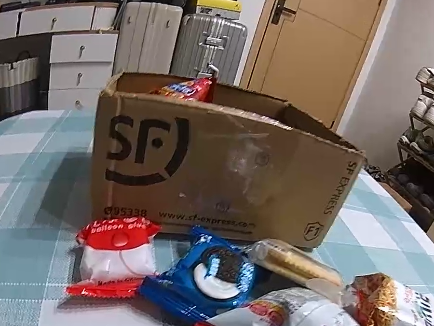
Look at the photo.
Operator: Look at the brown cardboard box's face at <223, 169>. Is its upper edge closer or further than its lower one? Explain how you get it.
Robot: Normal (right, down, forward): (0.15, 0.41, -0.90)
Result: closer
